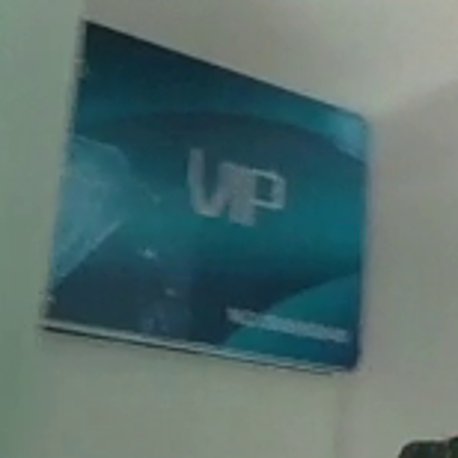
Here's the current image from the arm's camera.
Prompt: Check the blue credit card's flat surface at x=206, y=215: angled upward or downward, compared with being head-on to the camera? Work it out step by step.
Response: Normal (right, down, forward): [0.55, -0.17, -0.82]
Result: up

